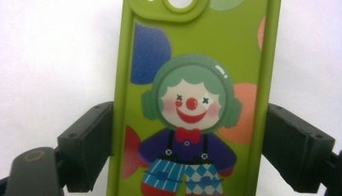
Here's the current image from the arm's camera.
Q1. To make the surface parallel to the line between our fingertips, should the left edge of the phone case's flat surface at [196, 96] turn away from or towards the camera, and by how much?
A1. turn it towards the camera by 2°

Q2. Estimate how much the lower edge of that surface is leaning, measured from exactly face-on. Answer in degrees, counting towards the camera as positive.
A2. -2

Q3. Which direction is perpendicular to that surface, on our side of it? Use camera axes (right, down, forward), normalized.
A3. (-0.02, 0.04, -1.00)

